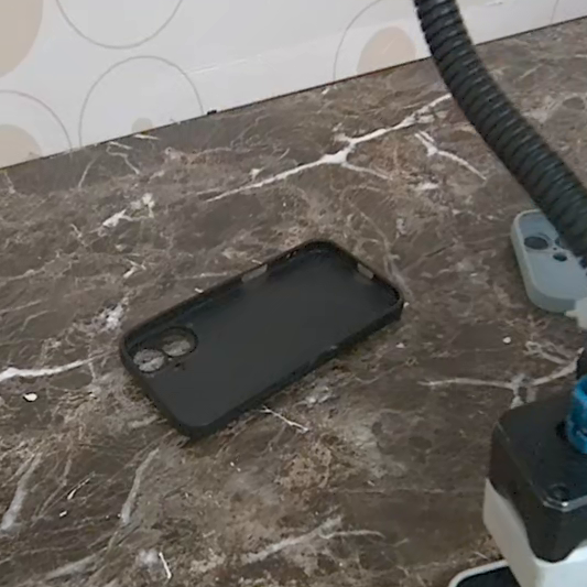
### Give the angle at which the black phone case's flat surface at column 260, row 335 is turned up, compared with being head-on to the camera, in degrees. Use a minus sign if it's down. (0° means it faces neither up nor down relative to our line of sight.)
47

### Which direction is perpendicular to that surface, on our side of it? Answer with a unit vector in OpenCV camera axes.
(0.05, -0.77, -0.64)

